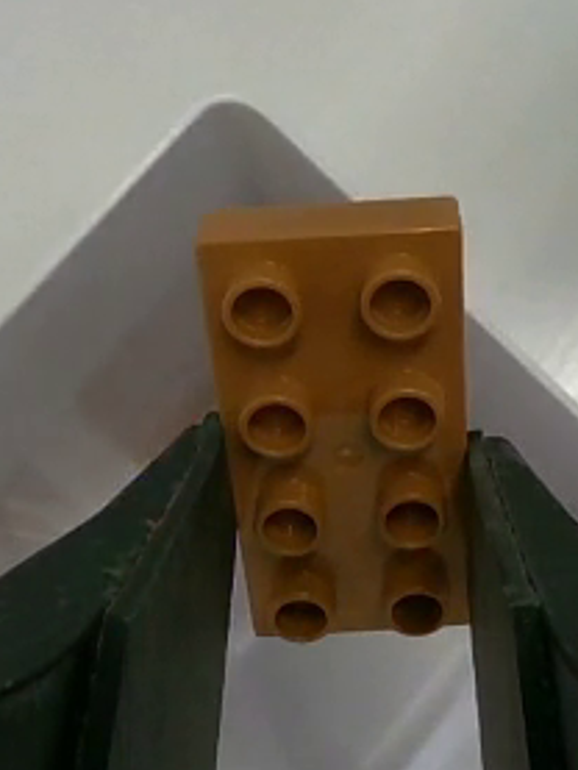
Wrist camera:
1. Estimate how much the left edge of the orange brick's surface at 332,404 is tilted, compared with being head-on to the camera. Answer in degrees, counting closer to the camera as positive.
-3
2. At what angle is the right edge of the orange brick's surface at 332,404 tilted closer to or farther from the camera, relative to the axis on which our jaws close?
0°
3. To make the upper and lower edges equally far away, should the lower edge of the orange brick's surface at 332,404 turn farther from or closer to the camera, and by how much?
turn it closer to the camera by 28°
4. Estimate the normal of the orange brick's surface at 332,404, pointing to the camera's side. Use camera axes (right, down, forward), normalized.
(-0.08, 0.45, -0.89)
